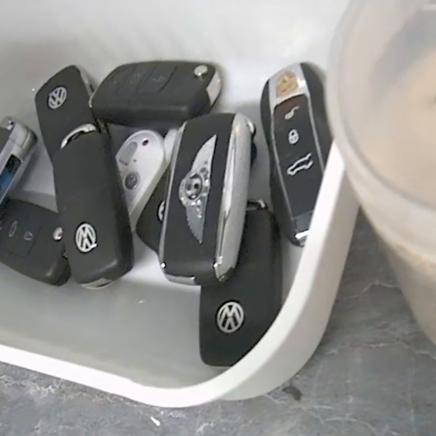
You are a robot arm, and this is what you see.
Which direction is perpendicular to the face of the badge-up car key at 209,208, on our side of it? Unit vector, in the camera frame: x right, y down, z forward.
[-0.47, -0.38, -0.80]
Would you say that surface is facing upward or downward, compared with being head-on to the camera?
Upward
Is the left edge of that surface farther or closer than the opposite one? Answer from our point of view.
Farther
